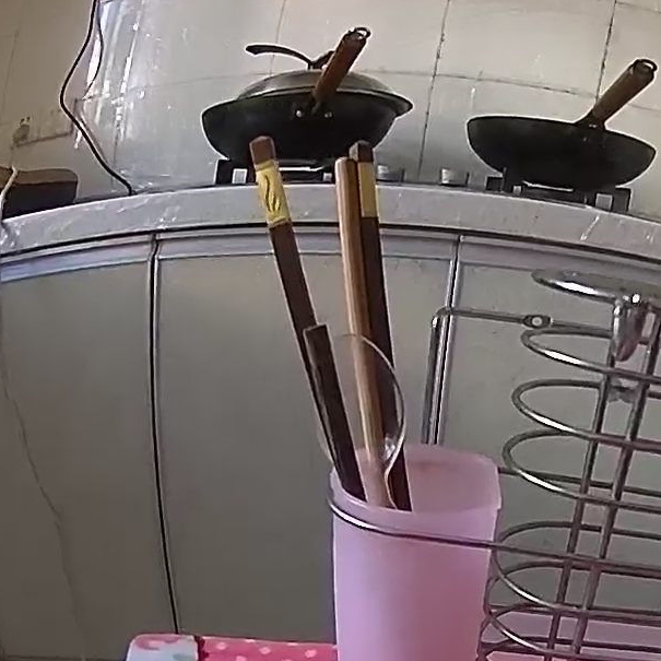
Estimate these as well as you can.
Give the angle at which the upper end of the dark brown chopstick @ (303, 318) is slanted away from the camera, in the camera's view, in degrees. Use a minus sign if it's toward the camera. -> 5
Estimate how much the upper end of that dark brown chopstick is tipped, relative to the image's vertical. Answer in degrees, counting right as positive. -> -15
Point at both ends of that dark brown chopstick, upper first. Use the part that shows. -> (258, 138) and (358, 499)
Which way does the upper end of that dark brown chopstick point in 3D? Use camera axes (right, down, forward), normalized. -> (-0.29, -0.96, 0.05)
